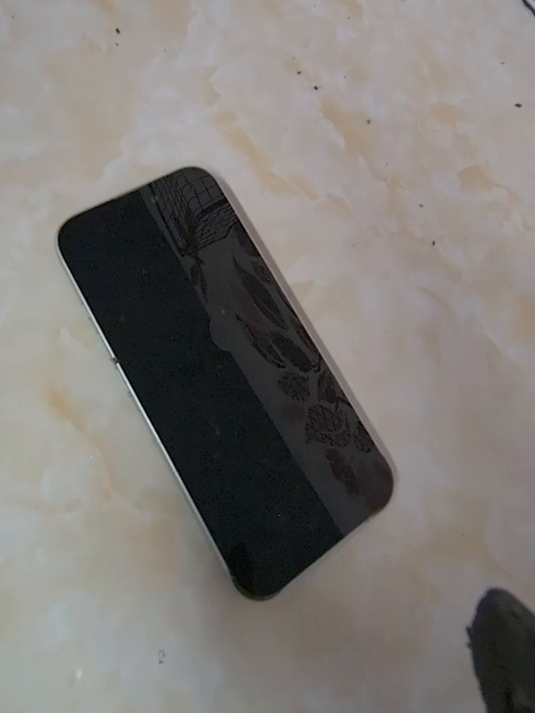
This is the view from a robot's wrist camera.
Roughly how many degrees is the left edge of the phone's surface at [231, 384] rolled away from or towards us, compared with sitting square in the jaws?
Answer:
11° towards
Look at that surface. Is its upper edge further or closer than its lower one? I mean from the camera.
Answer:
further
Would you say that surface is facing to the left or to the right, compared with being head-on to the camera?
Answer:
right
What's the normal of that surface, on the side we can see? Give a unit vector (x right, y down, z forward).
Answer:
(0.28, -0.27, -0.92)
